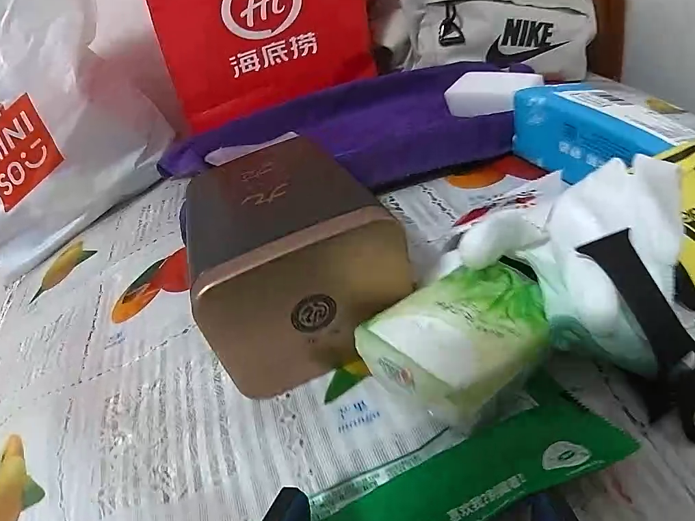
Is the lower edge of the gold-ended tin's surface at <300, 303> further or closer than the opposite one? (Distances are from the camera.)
Further.

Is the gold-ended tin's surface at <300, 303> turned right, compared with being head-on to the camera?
Yes.

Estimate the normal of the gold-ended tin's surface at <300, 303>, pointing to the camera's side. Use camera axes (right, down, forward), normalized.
x=0.35, y=0.44, z=-0.83

